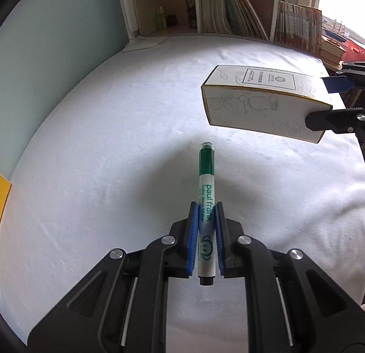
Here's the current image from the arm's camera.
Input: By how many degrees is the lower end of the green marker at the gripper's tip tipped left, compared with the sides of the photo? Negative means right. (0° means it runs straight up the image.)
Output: 0
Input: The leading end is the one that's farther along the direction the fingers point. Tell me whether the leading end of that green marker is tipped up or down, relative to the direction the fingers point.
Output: up
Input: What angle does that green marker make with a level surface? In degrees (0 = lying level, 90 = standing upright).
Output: 1 degree
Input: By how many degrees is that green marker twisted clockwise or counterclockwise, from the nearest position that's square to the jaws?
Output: 0 degrees
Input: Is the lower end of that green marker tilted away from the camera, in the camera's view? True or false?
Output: false
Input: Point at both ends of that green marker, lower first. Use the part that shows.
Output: 206,285 and 206,142
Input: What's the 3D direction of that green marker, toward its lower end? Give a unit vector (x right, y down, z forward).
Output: (-0.07, 0.89, -0.44)
